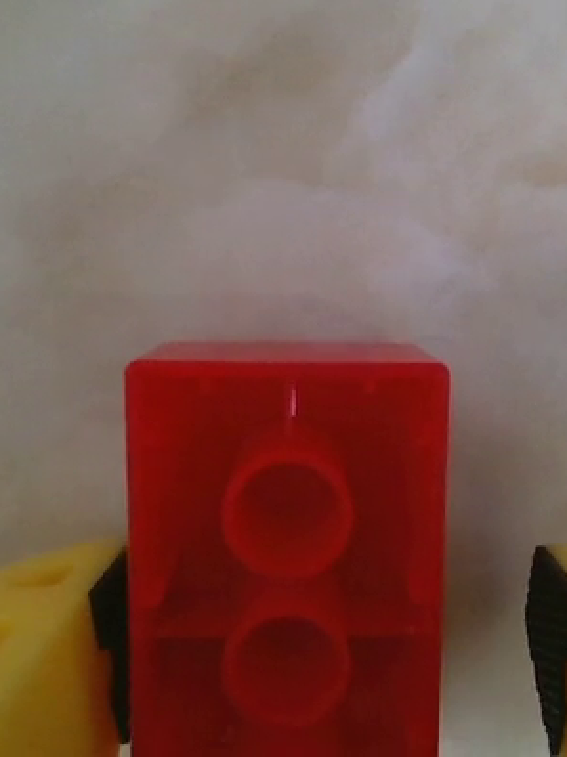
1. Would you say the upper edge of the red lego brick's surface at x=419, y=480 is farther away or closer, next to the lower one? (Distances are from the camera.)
Closer
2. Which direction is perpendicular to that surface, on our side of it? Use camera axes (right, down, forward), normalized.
(-0.09, 0.19, -0.98)
